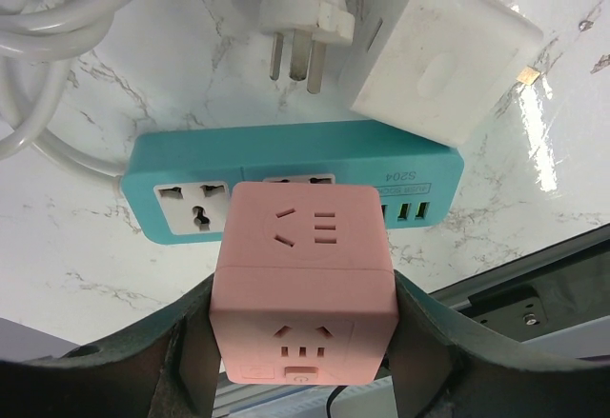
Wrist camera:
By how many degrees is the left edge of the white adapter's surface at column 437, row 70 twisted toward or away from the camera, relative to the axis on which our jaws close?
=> 5 degrees toward the camera.
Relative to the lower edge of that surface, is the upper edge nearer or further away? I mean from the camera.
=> Nearer.
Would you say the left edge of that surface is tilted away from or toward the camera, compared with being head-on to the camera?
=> Toward the camera.
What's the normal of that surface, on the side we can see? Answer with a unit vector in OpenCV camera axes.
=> [0.07, 0.69, -0.72]
